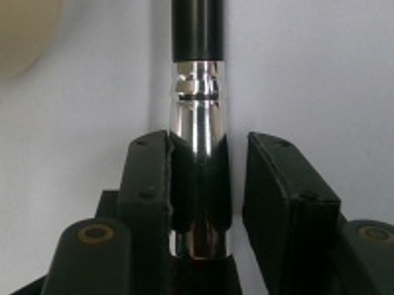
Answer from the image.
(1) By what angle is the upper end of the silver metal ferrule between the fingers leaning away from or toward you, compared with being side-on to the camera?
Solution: toward by 4 degrees
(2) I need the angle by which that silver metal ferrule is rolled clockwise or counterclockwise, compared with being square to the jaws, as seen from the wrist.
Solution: CCW by 1 degree
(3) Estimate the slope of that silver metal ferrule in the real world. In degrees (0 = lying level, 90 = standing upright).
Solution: 6 degrees
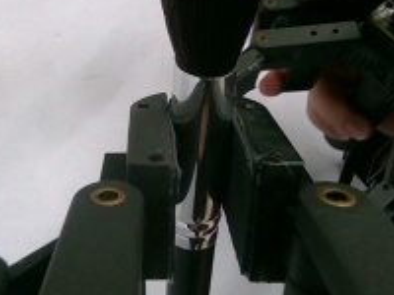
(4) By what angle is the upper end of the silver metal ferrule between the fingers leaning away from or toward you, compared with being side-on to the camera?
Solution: toward by 27 degrees
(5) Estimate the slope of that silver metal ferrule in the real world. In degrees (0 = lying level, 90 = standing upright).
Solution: 42 degrees
